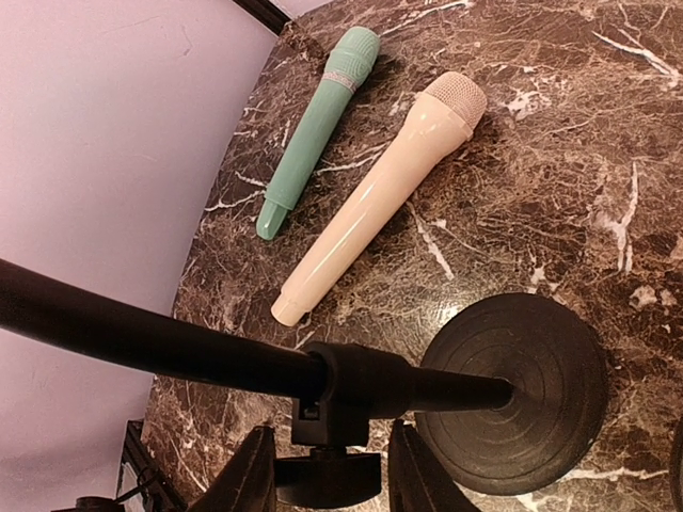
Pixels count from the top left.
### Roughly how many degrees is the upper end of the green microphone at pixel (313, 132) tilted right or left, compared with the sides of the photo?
28° right

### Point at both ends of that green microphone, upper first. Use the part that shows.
(370, 30) and (261, 237)

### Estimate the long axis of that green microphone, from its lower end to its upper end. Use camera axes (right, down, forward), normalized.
x=0.46, y=-0.88, z=-0.11

